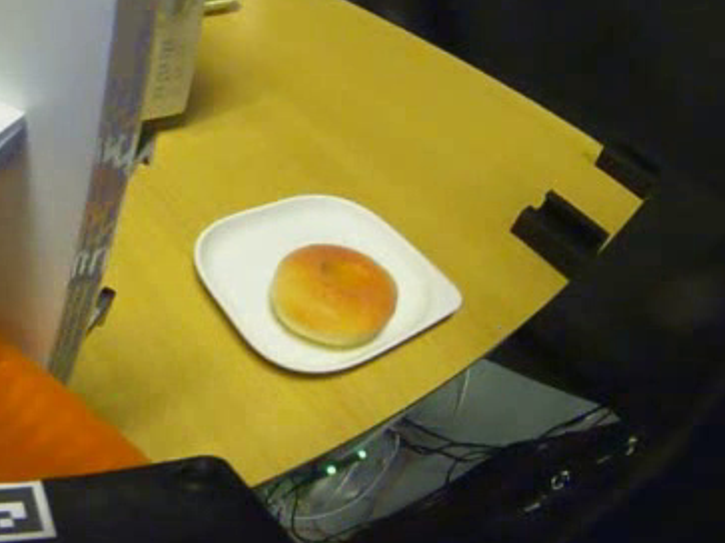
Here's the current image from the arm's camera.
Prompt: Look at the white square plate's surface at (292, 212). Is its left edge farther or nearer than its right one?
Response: nearer

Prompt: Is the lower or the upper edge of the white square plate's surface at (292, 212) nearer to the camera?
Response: lower

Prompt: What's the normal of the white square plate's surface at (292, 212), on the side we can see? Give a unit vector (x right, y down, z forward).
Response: x=0.36, y=-0.66, z=-0.66

